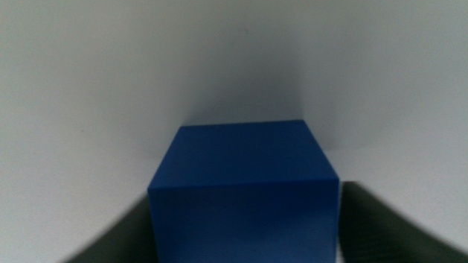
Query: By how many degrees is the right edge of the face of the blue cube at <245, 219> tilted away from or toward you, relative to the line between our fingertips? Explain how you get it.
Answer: Normal (right, down, forward): (0.03, 0.31, -0.95)
Line between the fingertips: (1.00, -0.04, -0.02)
Result: away from me by 2 degrees
